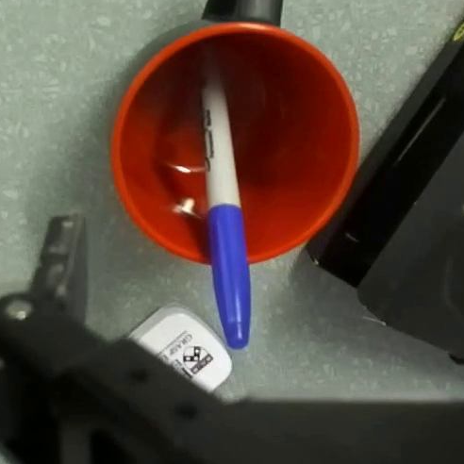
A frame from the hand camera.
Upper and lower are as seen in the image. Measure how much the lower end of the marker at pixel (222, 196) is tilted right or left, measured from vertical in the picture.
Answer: right by 5 deg
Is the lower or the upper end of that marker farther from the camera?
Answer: upper
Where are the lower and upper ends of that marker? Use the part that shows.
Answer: (236, 348) and (210, 49)
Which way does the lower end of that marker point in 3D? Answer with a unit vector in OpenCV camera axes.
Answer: x=0.07, y=0.89, z=-0.45
